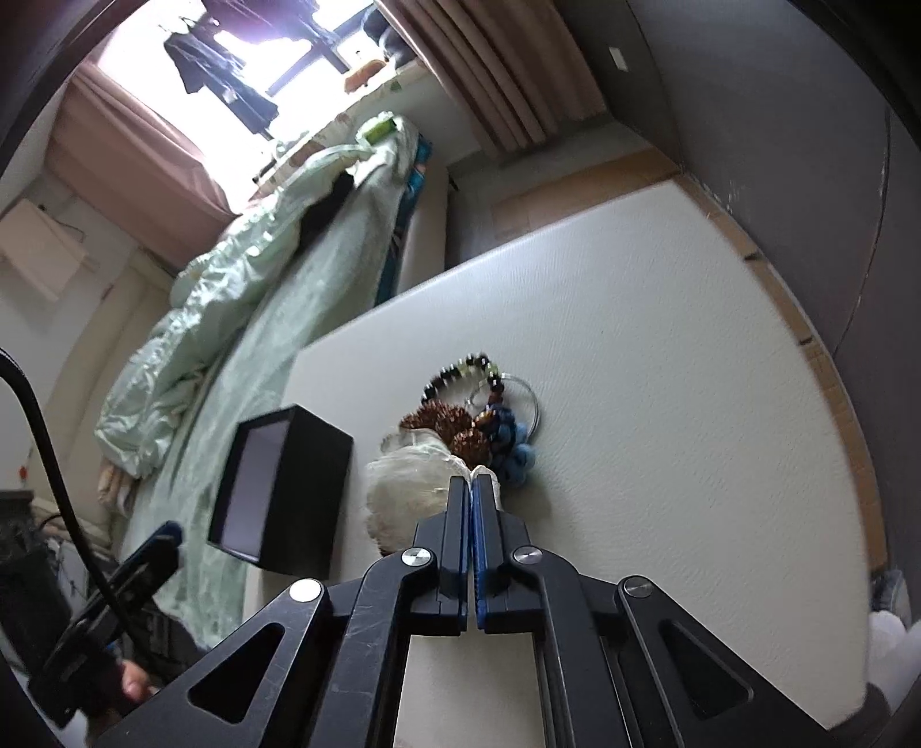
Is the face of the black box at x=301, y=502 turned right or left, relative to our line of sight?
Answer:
right
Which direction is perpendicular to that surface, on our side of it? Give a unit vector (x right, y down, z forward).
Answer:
(0.86, -0.21, -0.47)
